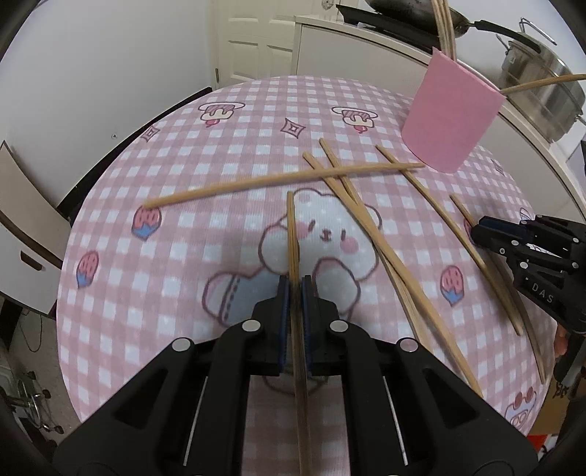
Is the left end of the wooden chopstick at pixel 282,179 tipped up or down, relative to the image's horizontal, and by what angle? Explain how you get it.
Ends: left 143,206; right 424,165
Result: down by 8 deg
